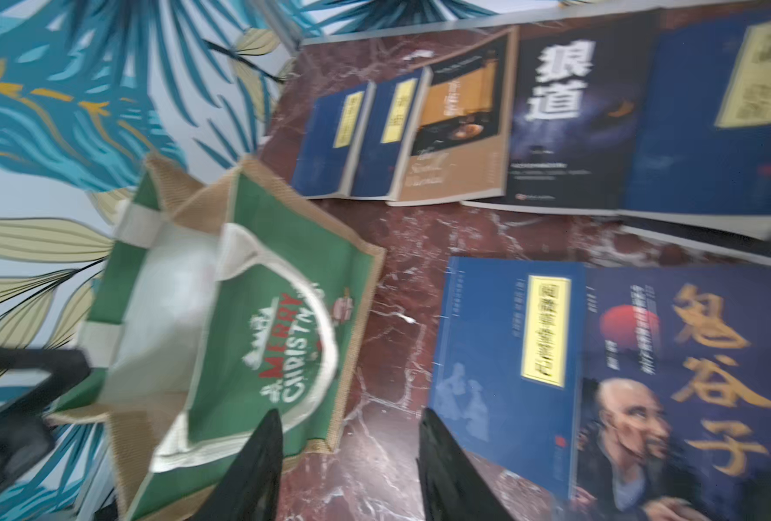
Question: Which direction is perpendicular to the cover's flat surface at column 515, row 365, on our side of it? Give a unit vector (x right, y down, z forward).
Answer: [-0.49, -0.25, -0.84]

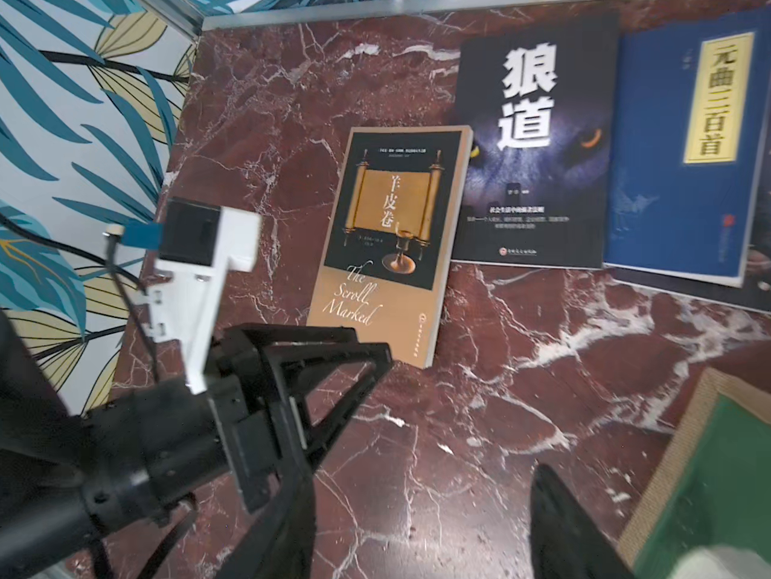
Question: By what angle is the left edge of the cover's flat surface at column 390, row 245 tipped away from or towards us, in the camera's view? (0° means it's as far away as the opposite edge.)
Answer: away by 35 degrees

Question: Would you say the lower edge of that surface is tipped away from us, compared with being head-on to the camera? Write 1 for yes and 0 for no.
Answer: 0

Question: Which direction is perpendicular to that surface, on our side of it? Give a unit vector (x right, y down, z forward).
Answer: [-0.57, -0.10, -0.82]

